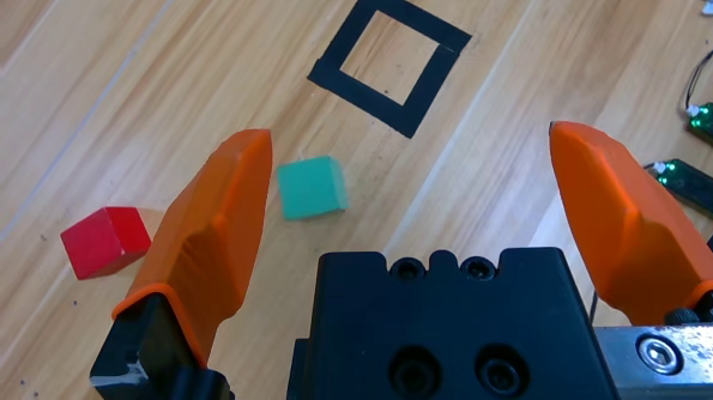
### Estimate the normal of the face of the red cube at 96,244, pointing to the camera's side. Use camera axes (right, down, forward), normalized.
(-0.17, -0.03, -0.98)

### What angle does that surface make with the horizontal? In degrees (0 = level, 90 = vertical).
1 deg.

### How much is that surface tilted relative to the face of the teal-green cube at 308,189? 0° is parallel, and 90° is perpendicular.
1 deg.

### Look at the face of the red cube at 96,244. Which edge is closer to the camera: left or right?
The right edge.

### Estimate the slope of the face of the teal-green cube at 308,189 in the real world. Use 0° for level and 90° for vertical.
0 deg.

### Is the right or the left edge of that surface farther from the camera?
The left edge.

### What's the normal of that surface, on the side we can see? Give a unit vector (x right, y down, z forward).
(-0.15, -0.03, -0.99)

